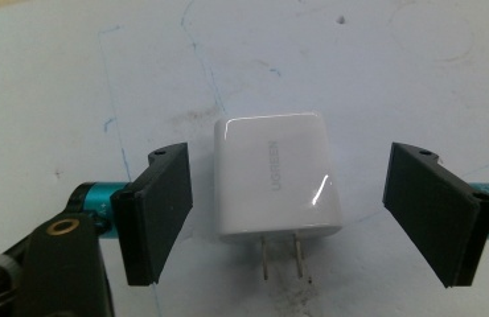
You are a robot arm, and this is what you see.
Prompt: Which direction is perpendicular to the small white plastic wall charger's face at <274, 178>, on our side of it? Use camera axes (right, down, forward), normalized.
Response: x=-0.06, y=-0.42, z=-0.91

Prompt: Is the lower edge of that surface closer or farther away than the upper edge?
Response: Closer.

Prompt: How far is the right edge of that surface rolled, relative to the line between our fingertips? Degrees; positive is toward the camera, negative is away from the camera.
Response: 0

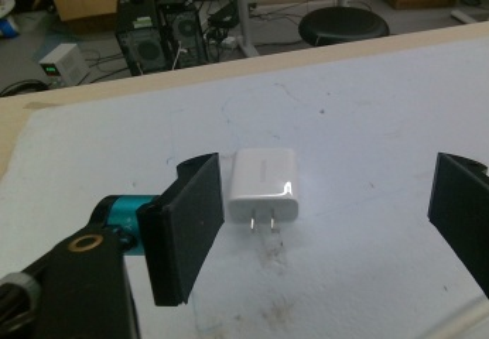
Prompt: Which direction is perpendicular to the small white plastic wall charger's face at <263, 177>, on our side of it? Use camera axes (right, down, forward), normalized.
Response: x=-0.10, y=-0.70, z=-0.71

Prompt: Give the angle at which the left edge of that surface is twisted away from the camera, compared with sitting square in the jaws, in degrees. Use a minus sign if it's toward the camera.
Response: -2

